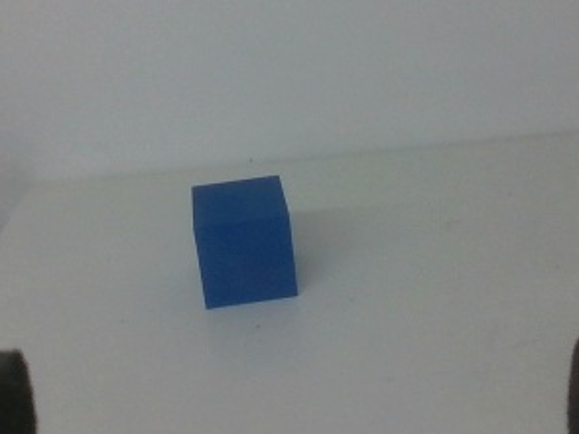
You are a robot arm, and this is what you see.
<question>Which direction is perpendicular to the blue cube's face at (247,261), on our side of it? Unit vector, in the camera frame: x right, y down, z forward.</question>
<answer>[0.12, 0.54, -0.83]</answer>
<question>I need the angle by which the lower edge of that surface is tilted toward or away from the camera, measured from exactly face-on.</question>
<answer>36 deg away</answer>
